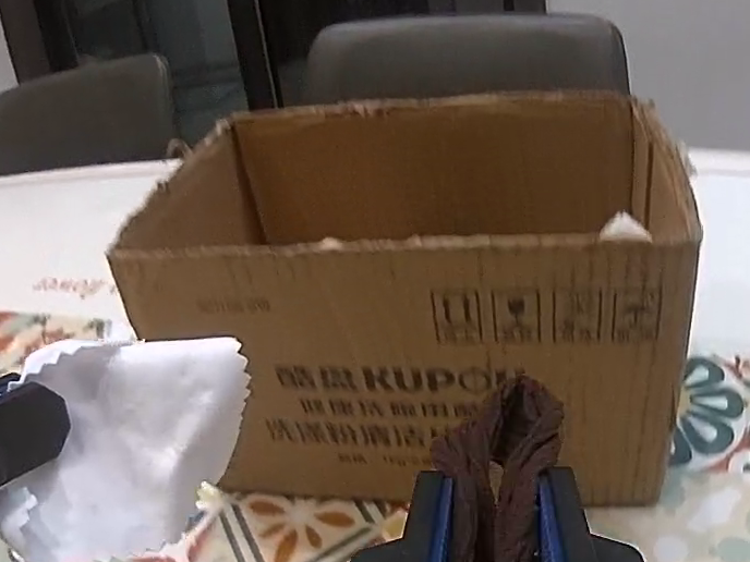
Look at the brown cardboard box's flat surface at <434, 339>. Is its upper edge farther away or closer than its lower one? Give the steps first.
Normal (right, down, forward): [-0.21, 0.59, -0.78]
Result: closer
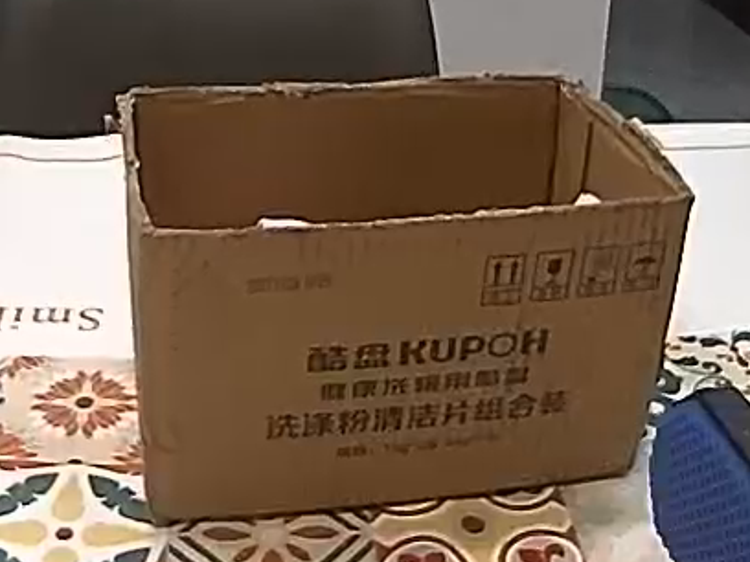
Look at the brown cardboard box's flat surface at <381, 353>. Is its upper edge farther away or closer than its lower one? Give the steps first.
Normal (right, down, forward): [0.21, 0.53, -0.82]
Result: closer
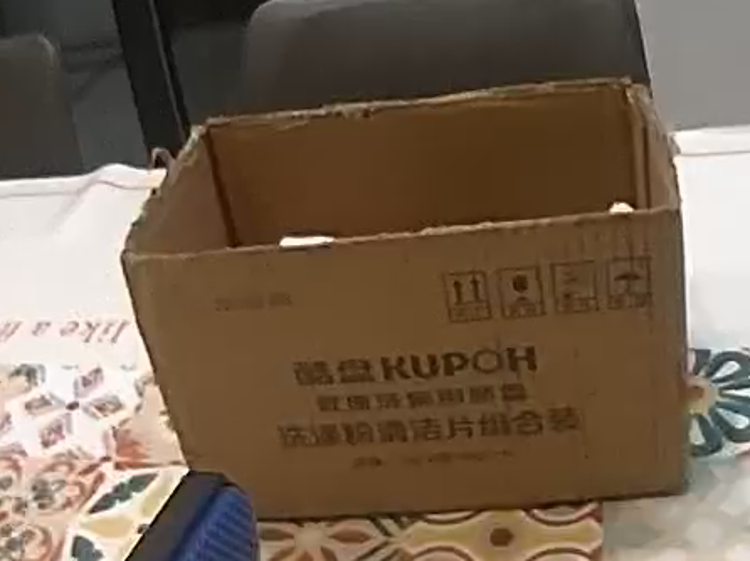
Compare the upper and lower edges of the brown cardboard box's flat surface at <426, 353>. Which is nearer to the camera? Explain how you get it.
Normal (right, down, forward): [-0.12, 0.54, -0.84]
Result: upper
